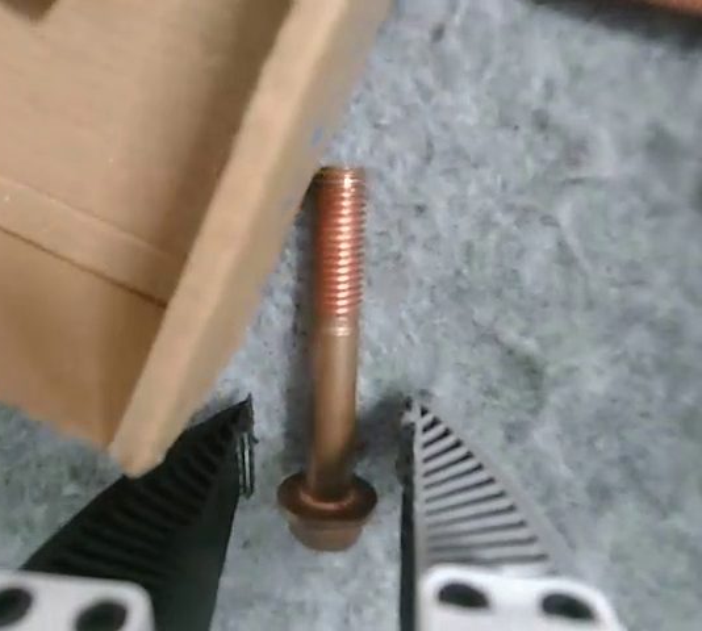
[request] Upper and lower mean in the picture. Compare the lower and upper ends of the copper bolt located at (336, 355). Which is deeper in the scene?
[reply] lower
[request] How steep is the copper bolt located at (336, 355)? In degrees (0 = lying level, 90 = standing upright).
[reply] 4 deg
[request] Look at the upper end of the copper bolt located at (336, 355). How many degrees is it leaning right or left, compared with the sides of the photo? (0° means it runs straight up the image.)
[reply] 3 deg right
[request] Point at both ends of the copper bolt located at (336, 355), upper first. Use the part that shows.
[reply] (346, 168) and (325, 550)
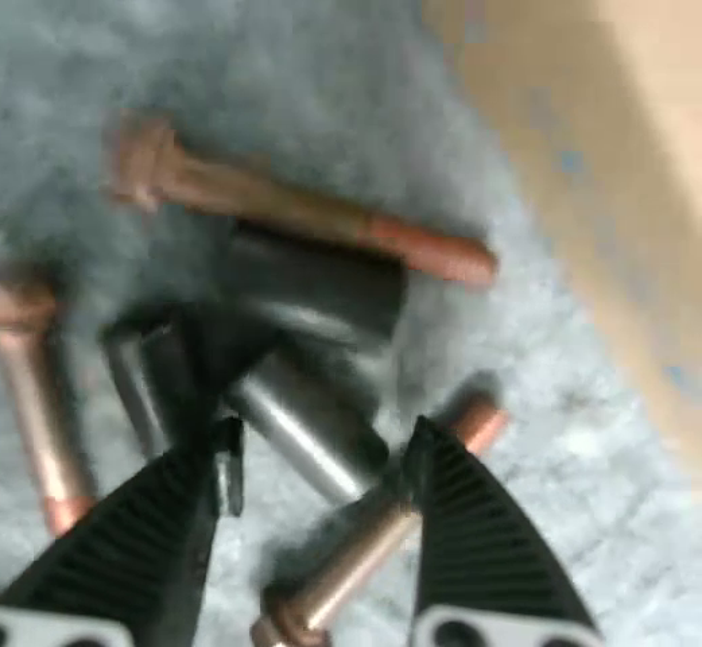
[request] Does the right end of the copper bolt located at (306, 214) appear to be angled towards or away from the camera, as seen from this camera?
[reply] away
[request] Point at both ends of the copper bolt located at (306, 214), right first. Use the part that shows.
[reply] (496, 270) and (114, 155)
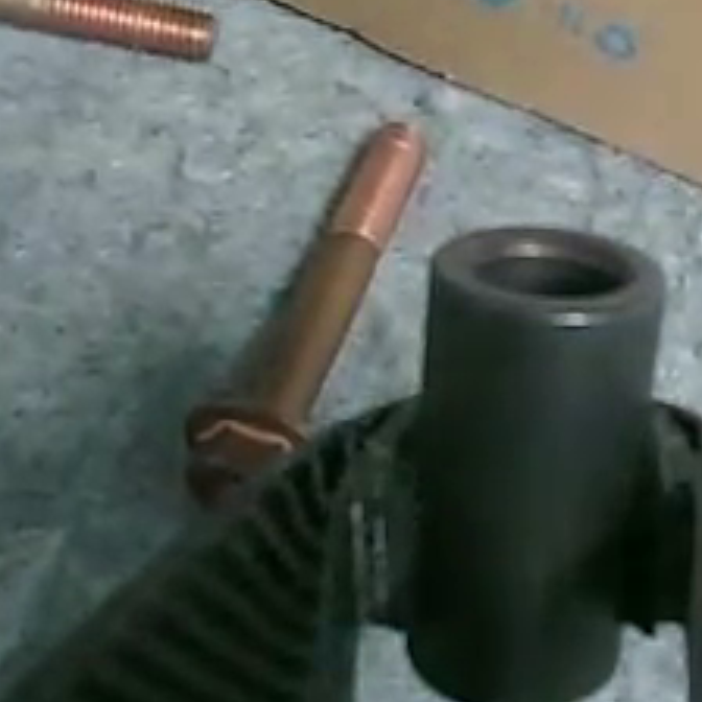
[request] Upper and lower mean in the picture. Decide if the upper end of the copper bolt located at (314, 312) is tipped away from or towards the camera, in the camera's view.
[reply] away
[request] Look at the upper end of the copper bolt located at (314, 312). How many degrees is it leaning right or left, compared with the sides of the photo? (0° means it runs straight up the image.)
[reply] 28 deg right
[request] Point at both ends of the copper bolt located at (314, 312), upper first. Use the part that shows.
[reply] (411, 128) and (210, 508)
